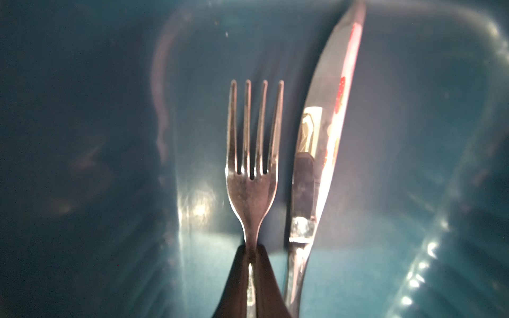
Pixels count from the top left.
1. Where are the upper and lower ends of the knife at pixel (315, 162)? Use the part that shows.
(347, 2) and (285, 313)
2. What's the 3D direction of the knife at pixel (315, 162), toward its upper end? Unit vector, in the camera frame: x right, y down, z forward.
x=0.08, y=-0.93, z=-0.36
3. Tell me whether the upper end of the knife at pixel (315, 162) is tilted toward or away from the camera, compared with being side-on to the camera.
toward
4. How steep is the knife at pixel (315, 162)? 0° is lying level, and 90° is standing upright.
0°
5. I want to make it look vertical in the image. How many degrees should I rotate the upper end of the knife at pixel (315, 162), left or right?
turn it left by 11°
